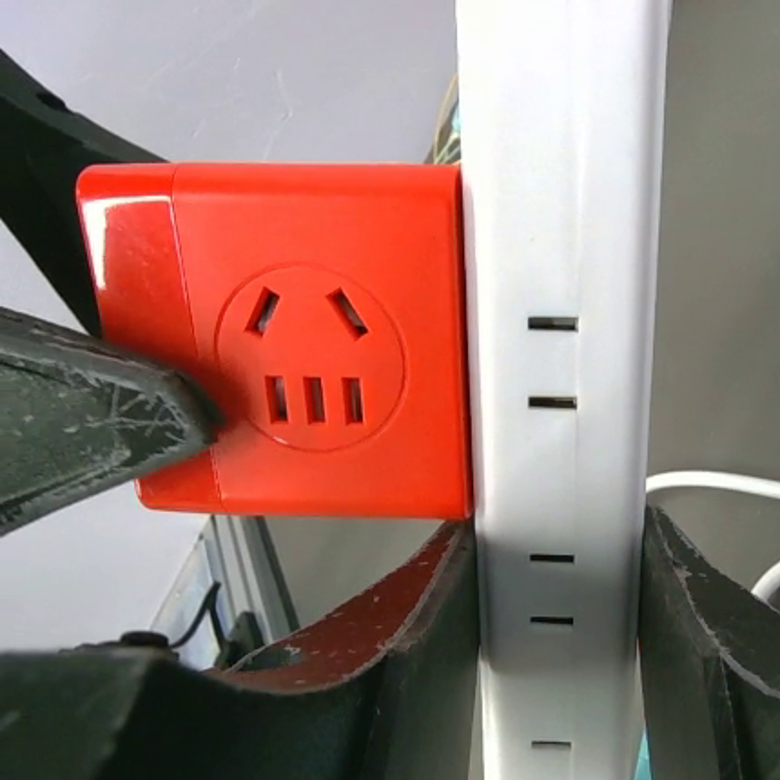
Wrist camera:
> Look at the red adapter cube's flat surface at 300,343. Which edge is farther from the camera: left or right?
left
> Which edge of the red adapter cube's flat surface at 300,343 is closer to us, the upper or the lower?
upper
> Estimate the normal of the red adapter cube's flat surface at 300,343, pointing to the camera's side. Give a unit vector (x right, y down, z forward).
[-0.24, 0.30, -0.92]
